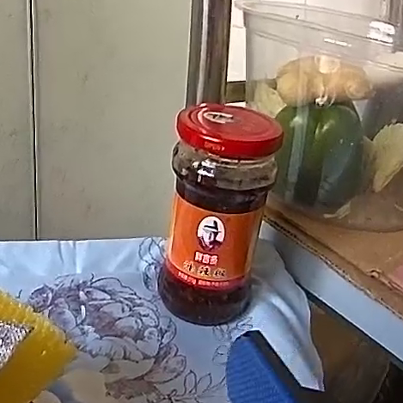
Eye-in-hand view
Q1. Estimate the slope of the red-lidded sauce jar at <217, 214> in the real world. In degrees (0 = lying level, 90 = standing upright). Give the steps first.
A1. Ends: upper <230, 103>; lower <198, 324>
Axis, lower to upper (right, down, forward): [0.11, -0.88, -0.46]
Up: [0.12, -0.90, -0.42]
Result: 88°.

